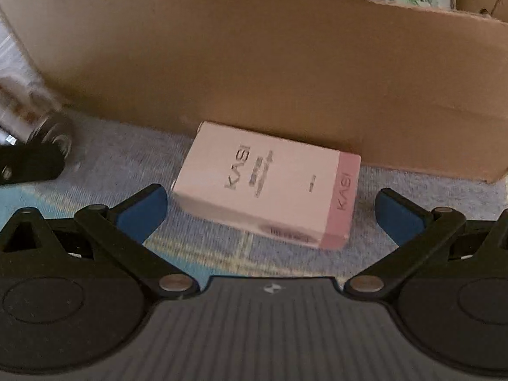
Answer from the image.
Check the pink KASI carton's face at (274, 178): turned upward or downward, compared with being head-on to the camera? Upward.
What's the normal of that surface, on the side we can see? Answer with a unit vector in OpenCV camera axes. [0.00, -0.37, -0.93]
